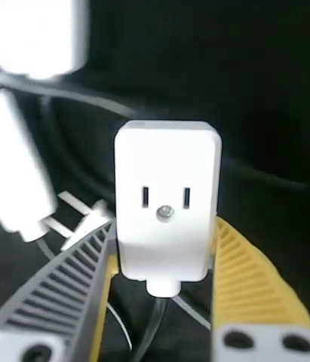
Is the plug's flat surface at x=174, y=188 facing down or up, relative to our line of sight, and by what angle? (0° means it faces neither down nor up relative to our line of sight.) 20° down.
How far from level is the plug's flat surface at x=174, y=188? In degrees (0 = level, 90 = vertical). 8°.
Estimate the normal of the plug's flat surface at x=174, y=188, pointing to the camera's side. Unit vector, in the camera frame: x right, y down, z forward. x=-0.04, y=0.32, z=-0.95
